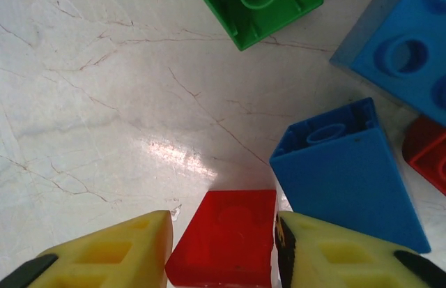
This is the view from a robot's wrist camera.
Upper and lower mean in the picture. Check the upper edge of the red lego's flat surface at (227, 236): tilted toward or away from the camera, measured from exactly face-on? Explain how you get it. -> Normal (right, down, forward): [-0.12, -0.94, -0.33]
Result: Away from the camera
